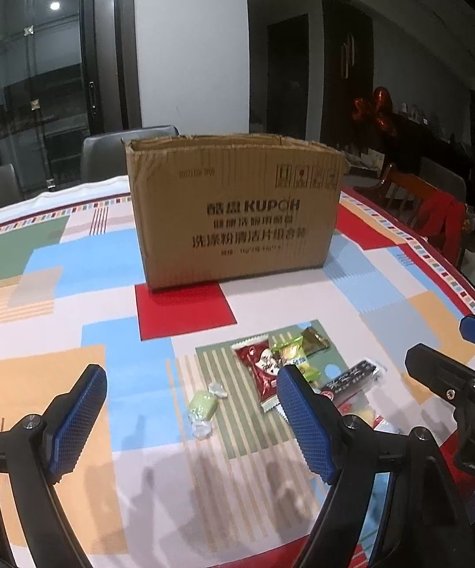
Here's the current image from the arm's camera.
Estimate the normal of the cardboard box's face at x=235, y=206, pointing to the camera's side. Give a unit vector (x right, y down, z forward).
x=0.32, y=0.59, z=-0.74
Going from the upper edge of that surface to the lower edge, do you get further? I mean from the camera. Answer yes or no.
yes
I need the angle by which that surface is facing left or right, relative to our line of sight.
21° right
